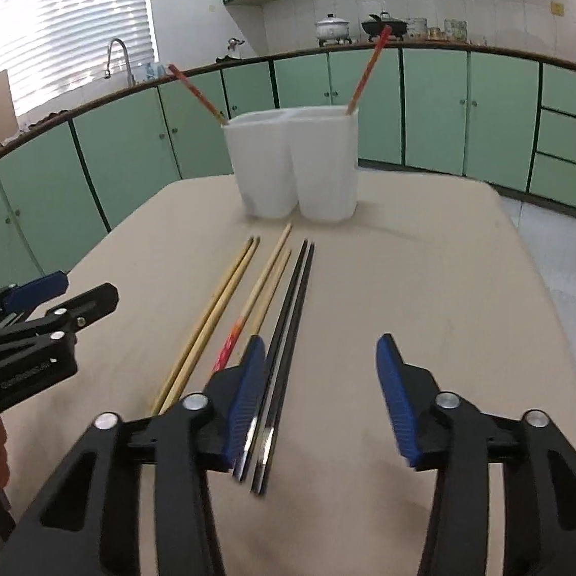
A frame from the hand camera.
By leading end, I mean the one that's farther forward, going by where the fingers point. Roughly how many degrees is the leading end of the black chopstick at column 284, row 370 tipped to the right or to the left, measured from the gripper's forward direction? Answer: right by 7 degrees
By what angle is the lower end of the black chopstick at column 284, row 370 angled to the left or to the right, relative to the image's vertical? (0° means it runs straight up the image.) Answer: left by 13 degrees
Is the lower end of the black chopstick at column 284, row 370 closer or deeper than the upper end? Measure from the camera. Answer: closer
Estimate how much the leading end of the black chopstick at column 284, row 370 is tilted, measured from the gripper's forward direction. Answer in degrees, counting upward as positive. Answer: 22
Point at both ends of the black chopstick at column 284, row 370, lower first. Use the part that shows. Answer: column 257, row 495 and column 313, row 243
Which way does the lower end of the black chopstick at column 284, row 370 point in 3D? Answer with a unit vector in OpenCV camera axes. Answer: (-0.19, 0.66, -0.73)
